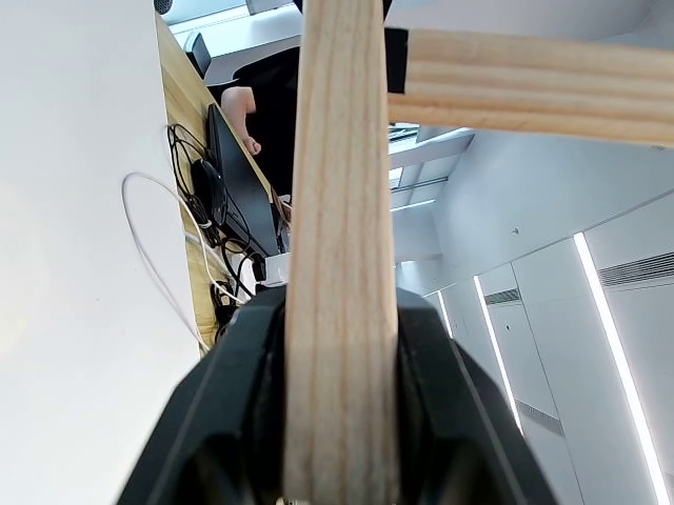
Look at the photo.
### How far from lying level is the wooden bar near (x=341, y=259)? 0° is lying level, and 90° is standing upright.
11°

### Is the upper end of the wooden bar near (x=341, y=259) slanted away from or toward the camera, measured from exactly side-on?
away from the camera

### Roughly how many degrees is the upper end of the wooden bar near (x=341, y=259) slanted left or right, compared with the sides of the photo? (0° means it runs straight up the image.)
0°

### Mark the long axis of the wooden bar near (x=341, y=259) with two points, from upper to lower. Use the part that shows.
(x=341, y=0) and (x=341, y=504)

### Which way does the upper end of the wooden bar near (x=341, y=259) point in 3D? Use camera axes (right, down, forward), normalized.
(0.00, -0.94, 0.33)

